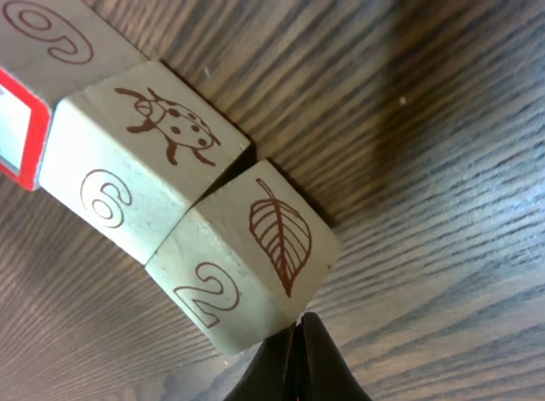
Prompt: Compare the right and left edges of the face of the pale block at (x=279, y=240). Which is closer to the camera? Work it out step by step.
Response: Normal (right, down, forward): [0.57, -0.41, -0.71]
Result: left

